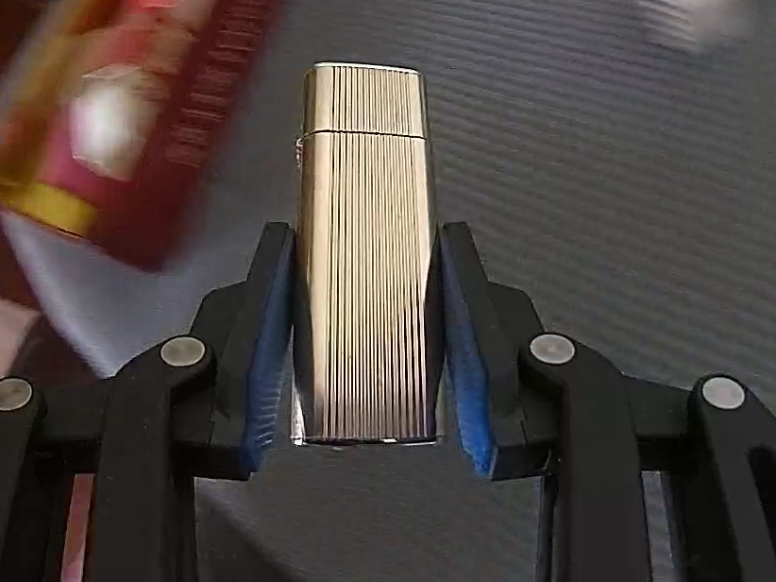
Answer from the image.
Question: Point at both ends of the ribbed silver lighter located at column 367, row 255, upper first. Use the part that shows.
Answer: column 364, row 63 and column 371, row 444

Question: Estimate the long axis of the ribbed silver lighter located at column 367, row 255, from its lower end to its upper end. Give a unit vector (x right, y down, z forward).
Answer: [-0.03, -0.99, 0.15]

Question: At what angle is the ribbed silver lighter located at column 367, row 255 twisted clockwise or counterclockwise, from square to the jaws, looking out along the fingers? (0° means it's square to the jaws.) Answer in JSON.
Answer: {"direction": "CCW", "degrees": 1}

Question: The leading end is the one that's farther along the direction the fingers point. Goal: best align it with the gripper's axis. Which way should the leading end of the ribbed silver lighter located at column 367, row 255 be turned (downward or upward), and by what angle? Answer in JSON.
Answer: {"turn": "down", "degrees": 47}

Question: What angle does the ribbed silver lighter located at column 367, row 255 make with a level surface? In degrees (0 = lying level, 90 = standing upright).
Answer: 8 deg

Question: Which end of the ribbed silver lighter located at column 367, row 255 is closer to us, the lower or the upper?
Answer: lower

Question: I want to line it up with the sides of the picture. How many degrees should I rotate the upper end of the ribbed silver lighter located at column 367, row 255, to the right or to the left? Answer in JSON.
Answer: {"turn": "right", "degrees": 1}

